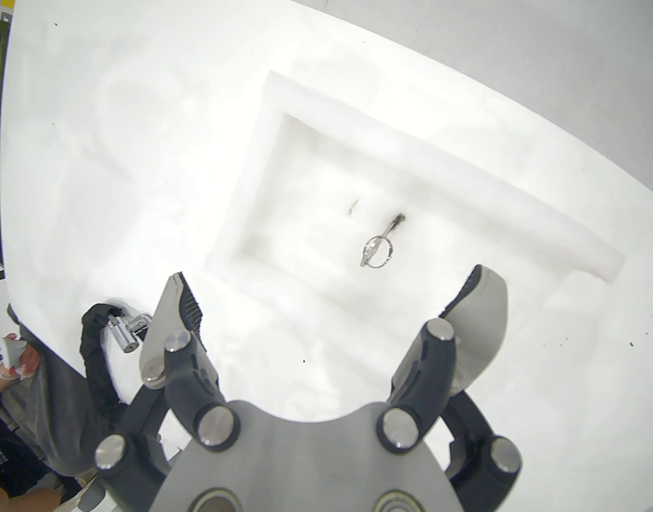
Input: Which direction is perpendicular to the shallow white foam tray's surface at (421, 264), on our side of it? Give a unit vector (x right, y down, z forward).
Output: x=-0.29, y=0.25, z=-0.92
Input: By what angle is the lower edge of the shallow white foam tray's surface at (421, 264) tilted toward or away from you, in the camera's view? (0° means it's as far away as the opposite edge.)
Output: 17° away.
